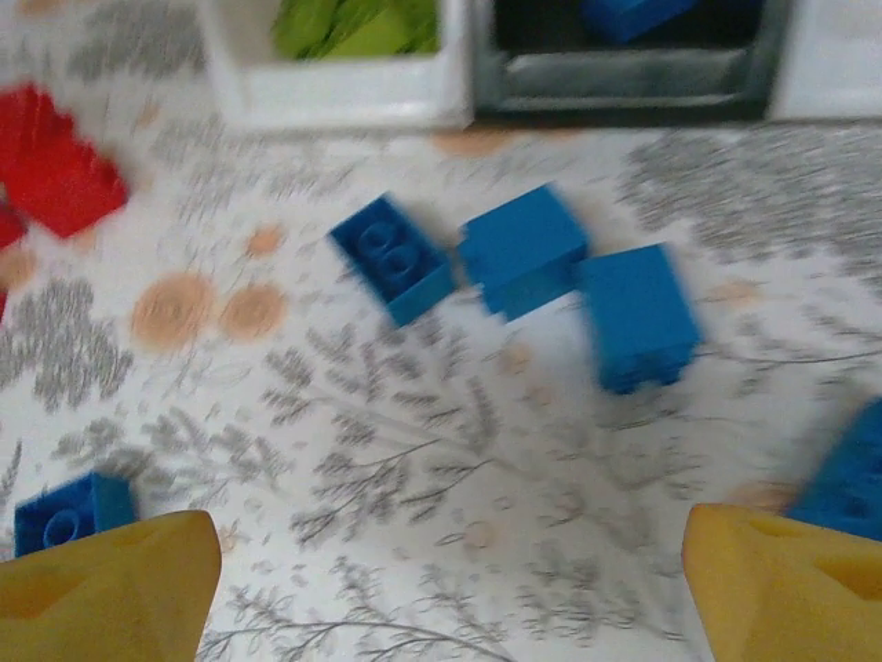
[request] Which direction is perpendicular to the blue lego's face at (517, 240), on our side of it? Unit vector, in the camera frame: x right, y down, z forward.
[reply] [-0.17, -0.42, -0.89]
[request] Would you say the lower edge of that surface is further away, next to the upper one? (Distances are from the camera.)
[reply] no
